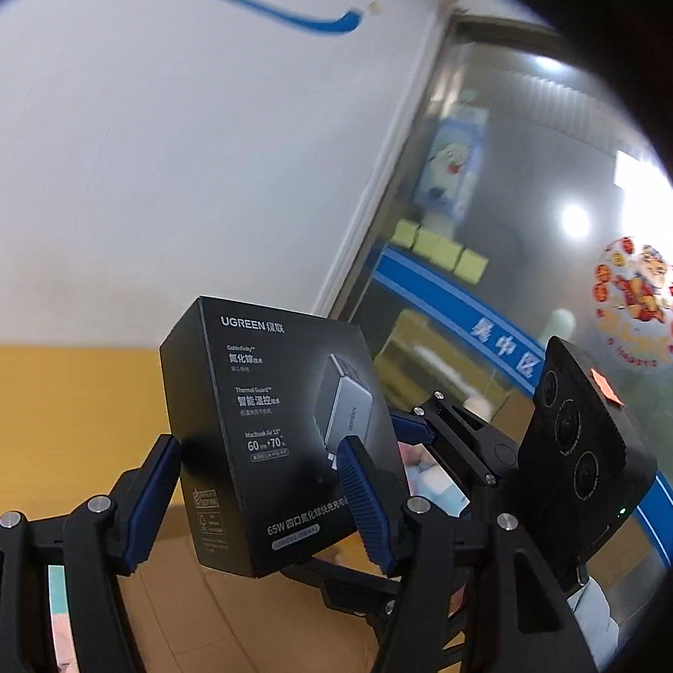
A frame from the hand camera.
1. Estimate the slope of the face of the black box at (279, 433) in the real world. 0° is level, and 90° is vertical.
37°.
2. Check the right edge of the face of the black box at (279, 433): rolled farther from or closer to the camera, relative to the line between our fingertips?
Farther from the camera.
